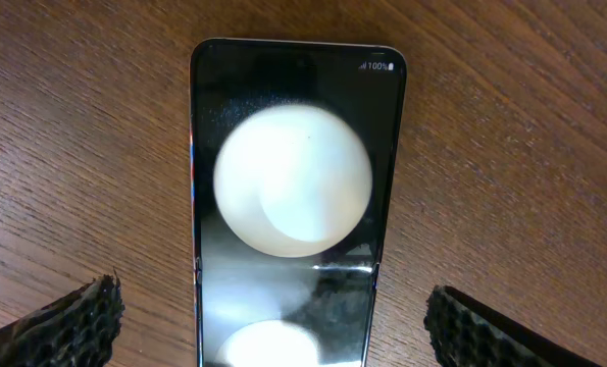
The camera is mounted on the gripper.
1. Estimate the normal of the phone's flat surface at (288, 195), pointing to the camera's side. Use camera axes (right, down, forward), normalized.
(0.09, 0.28, -0.96)
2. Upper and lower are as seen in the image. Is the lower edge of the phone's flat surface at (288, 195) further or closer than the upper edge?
further
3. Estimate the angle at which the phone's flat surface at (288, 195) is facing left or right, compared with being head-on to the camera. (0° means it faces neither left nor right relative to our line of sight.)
right by 3 degrees
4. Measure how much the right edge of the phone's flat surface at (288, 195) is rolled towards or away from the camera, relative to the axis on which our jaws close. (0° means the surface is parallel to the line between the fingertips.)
away from the camera by 2 degrees
